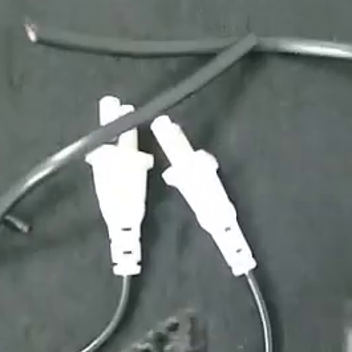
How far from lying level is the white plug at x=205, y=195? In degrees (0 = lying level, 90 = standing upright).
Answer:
5 deg
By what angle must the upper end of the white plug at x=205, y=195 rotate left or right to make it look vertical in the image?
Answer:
turn it 29 deg right
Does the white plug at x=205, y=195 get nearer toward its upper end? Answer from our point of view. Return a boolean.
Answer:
false
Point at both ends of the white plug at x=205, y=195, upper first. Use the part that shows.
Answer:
x=161, y=115 and x=247, y=272
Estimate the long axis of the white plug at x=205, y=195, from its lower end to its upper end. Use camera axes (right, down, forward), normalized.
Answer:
x=-0.47, y=-0.86, z=0.21
